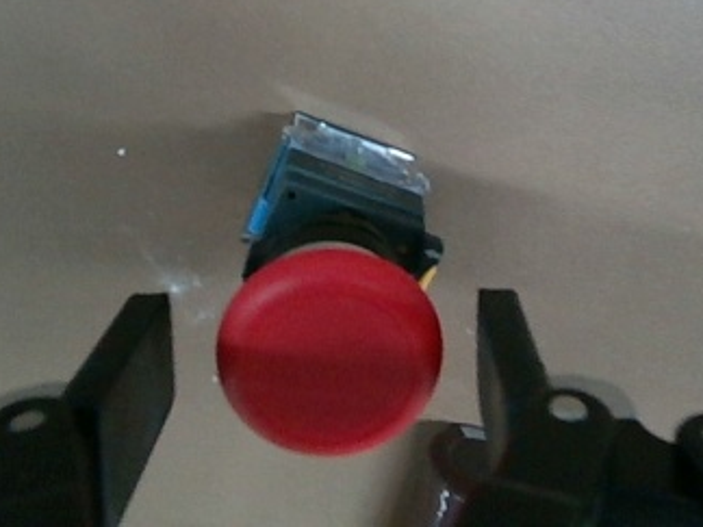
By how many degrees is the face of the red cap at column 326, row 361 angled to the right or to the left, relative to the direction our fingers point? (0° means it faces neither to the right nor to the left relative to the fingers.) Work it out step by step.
Normal (right, down, forward): [-0.01, 0.43, -0.90]
Fingers: [0.03, -0.37, 0.93]
Result: to the right by 1°
